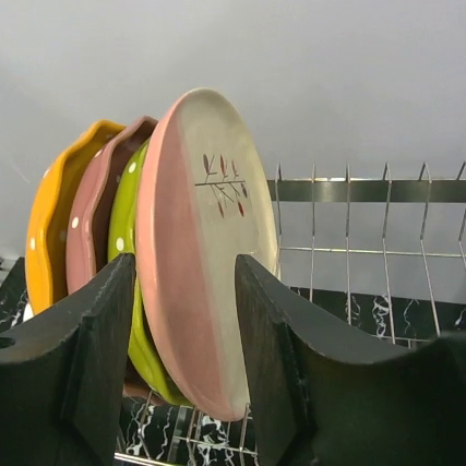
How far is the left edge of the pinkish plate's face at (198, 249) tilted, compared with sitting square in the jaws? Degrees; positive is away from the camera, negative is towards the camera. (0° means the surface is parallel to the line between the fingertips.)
-63
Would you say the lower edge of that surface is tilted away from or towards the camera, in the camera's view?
towards the camera
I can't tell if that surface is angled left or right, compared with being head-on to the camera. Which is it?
right
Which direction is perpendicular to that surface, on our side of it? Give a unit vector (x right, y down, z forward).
(0.93, -0.11, -0.35)
